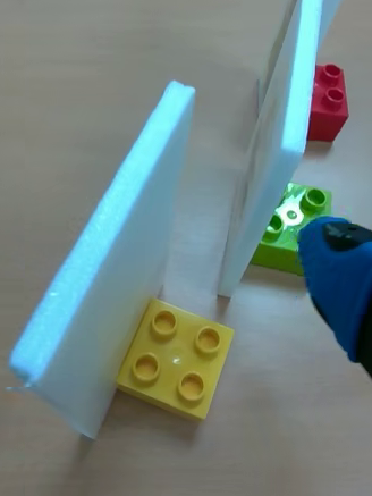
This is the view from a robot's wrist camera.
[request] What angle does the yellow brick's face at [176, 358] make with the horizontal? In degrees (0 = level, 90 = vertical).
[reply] 3 deg.
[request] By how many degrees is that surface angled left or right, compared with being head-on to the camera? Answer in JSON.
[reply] {"direction": "right", "degrees": 5}
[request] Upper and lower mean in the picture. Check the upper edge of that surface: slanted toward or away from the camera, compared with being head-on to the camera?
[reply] Away.
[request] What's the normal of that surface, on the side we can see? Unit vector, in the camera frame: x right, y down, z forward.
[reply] x=0.11, y=-0.38, z=-0.92
